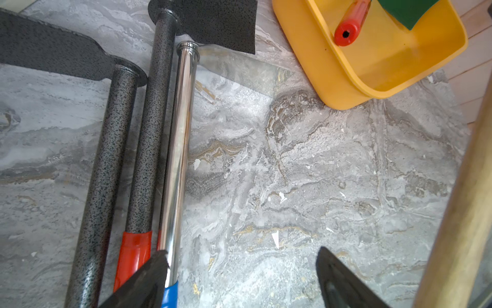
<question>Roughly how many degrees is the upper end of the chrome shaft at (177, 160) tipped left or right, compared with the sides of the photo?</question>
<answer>6° right</answer>
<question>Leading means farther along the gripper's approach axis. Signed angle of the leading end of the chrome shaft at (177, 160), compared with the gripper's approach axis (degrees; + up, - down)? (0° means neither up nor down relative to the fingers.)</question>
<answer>50</answer>
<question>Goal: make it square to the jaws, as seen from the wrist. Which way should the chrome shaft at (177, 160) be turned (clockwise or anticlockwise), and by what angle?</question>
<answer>turn it 2° anticlockwise</answer>
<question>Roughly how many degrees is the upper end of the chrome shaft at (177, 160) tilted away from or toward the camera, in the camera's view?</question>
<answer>15° away from the camera</answer>
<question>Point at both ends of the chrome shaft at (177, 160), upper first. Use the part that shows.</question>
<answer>(189, 41) and (164, 287)</answer>
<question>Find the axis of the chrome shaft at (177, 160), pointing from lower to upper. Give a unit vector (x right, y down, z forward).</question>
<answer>x=0.02, y=-0.97, z=0.24</answer>
